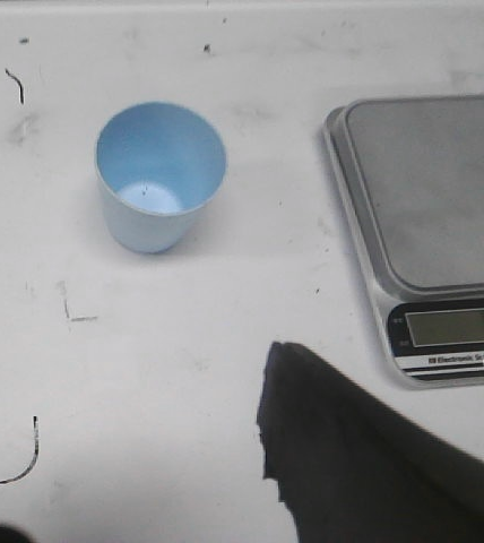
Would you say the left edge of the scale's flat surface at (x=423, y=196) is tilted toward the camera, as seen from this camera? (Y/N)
Y
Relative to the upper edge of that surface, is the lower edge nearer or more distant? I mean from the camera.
Nearer.
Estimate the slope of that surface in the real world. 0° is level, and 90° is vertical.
2°.
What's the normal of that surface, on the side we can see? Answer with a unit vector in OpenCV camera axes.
(0.24, -0.32, -0.92)
